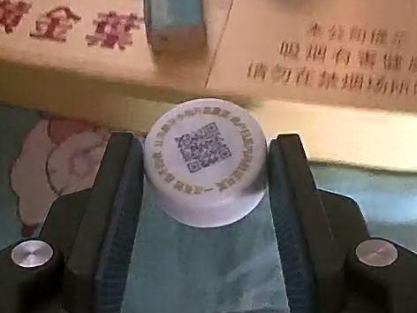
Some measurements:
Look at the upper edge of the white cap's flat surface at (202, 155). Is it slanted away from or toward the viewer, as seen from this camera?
Away.
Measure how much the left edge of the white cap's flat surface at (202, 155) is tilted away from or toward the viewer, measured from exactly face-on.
Away by 1 degree.
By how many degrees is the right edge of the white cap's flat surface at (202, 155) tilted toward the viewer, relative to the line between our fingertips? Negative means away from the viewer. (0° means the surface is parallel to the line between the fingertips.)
1
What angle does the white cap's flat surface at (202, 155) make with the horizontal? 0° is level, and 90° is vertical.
7 degrees.
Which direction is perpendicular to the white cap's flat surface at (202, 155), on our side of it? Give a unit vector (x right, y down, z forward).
(-0.01, -0.45, -0.89)
